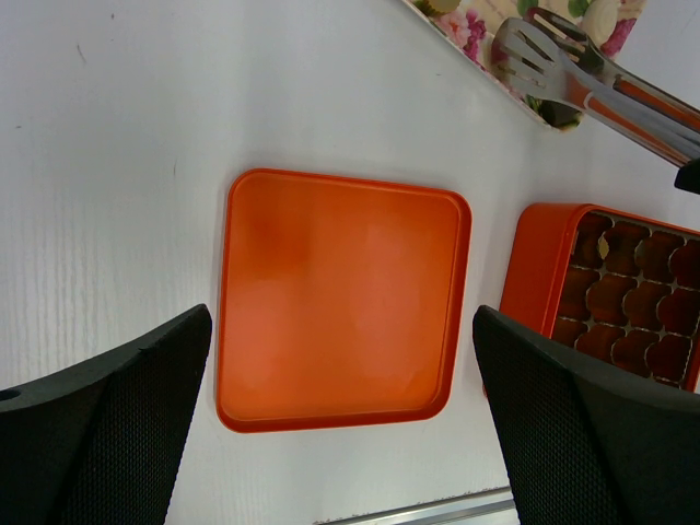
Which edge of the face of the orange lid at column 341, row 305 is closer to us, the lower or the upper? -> upper
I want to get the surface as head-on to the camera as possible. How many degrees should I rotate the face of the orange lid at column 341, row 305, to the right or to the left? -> turn it left by 19°
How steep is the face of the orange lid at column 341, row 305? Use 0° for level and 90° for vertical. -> 0°
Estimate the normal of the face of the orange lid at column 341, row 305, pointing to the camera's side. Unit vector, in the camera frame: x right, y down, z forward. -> [0.33, 0.14, -0.93]
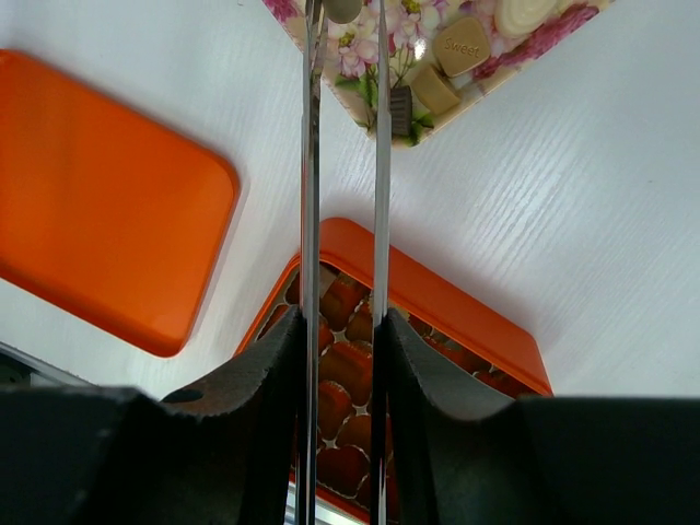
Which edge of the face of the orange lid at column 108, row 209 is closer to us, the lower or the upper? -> upper
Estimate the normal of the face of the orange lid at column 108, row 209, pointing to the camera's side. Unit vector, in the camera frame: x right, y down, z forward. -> [-0.18, 0.44, -0.88]
